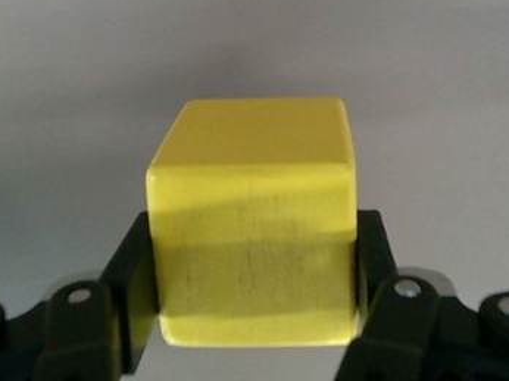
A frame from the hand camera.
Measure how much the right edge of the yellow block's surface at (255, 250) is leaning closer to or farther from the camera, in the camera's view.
5 deg closer.

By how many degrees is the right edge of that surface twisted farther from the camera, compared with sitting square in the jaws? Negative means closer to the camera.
-1

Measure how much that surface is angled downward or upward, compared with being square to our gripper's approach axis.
3 deg down.

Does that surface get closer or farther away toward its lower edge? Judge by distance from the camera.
Farther away.

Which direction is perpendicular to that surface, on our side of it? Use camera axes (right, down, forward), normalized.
x=-0.08, y=0.42, z=-0.90

